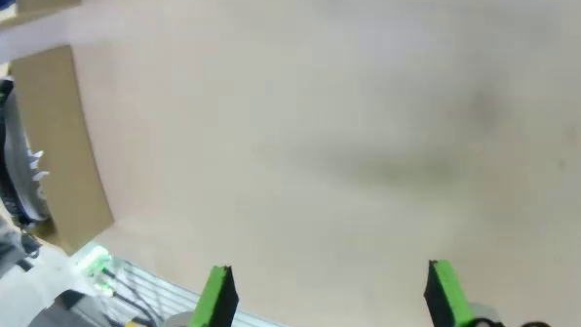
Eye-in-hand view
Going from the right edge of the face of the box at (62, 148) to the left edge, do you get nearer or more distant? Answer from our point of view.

nearer

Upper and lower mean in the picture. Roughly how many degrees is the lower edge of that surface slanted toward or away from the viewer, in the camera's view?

2 degrees away from the viewer

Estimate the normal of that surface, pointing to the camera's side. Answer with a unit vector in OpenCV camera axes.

(0.93, 0.07, -0.36)

